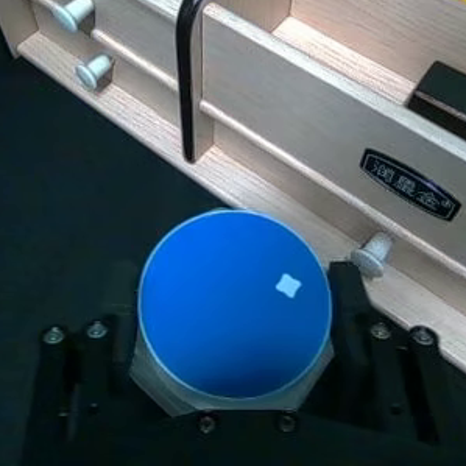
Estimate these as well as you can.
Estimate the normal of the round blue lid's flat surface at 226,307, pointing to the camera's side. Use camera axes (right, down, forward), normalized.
x=0.00, y=-0.43, z=-0.90

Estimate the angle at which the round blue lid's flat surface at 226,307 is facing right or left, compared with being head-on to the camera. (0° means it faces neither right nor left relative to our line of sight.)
0 degrees

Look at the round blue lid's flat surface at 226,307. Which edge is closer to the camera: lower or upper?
The lower edge

